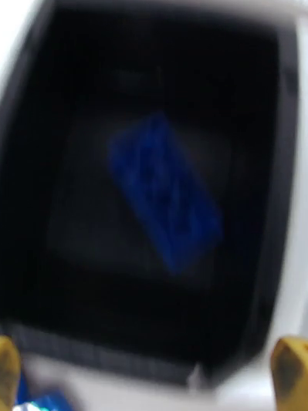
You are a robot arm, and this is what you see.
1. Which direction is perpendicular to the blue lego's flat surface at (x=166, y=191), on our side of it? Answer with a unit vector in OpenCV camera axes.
x=-0.02, y=-0.08, z=-1.00
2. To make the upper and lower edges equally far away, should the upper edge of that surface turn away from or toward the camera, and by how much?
Turn it toward the camera by 7°
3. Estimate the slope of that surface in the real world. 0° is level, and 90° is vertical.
4°
